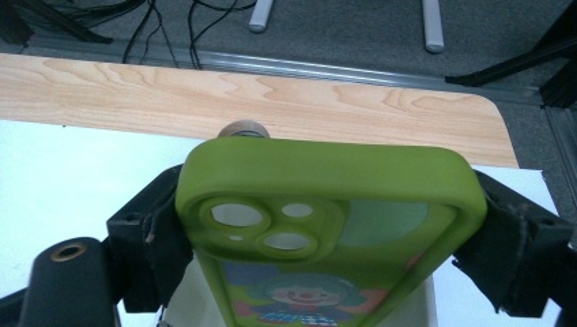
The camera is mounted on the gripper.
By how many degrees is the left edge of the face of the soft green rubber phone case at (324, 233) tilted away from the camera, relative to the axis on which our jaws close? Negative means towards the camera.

1

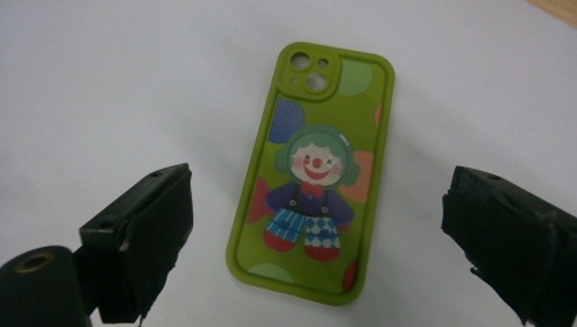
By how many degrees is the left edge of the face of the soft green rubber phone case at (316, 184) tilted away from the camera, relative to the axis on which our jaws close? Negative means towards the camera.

3

